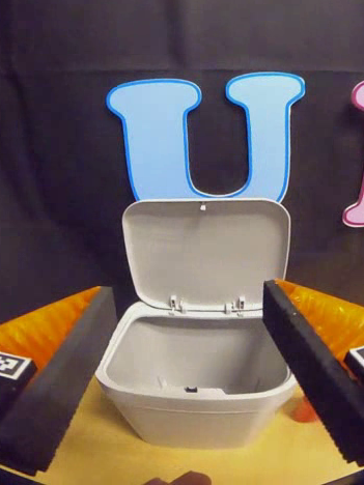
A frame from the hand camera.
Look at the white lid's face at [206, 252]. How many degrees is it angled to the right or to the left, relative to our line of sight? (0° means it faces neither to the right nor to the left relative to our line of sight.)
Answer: Left by 2°
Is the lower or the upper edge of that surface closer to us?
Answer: Upper
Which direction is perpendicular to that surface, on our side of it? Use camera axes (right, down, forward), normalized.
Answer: [-0.10, 0.55, -0.83]
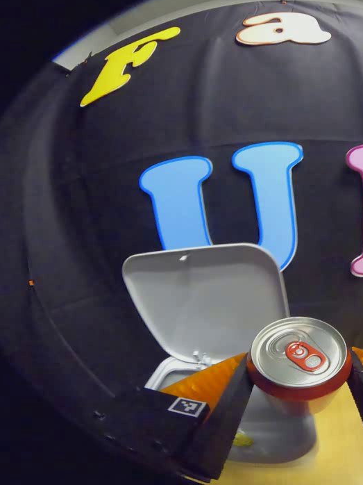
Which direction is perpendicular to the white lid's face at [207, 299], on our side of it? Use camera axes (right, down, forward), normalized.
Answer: [-0.36, 0.29, -0.89]
